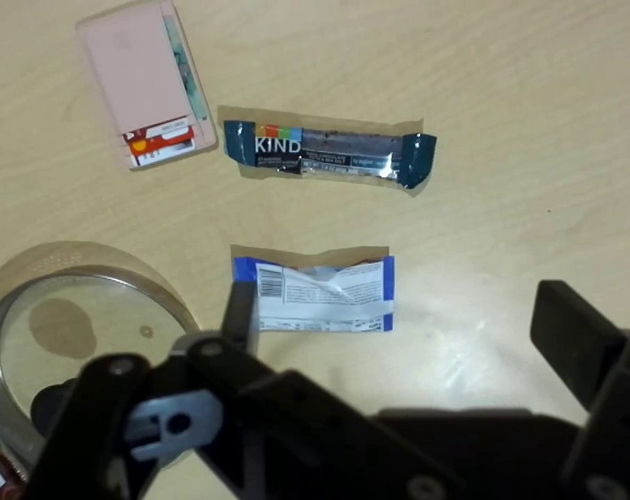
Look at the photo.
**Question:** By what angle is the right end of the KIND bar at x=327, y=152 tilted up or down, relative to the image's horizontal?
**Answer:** down by 6°

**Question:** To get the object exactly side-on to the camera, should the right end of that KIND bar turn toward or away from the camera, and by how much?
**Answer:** turn it toward the camera by 3°

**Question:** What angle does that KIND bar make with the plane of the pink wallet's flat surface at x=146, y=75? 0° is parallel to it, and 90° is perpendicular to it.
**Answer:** 4°

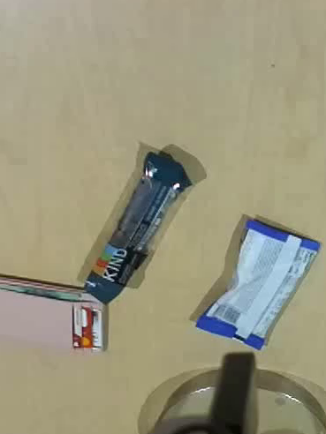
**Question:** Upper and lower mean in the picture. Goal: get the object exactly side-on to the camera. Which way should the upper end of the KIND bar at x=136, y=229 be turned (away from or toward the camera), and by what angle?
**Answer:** turn it away from the camera by 31°

